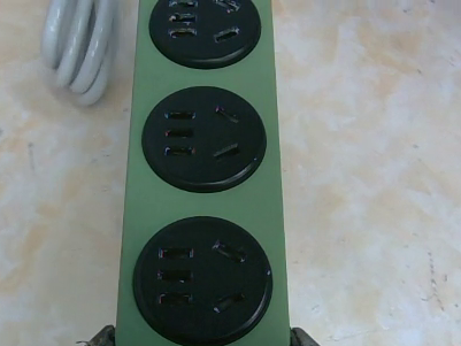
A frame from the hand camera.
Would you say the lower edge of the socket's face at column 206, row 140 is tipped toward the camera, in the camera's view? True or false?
true
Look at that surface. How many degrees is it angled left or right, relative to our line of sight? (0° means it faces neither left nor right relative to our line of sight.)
right by 1°
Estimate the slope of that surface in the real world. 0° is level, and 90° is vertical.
10°
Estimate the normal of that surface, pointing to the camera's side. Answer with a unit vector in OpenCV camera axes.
x=0.05, y=-0.53, z=-0.85
